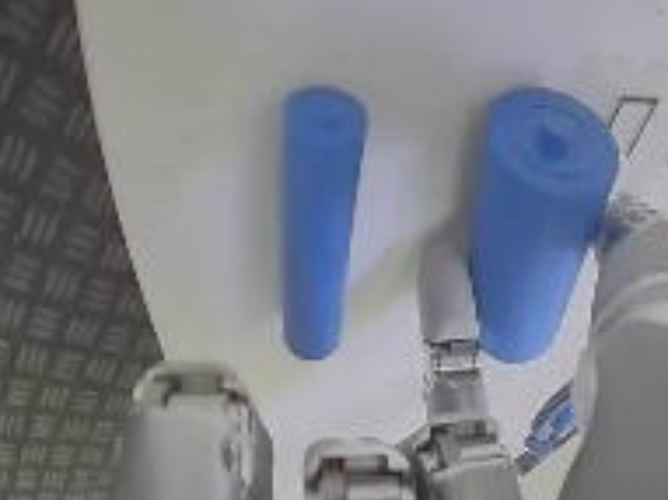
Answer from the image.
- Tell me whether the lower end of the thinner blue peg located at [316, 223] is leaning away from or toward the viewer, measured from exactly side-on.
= Away.
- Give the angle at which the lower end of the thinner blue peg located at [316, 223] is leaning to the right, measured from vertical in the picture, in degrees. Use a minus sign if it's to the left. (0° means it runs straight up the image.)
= -4
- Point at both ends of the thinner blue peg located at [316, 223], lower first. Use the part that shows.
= [310, 358] and [329, 88]
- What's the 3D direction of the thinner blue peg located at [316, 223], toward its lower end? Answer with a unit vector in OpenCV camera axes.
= (-0.08, 0.74, 0.67)
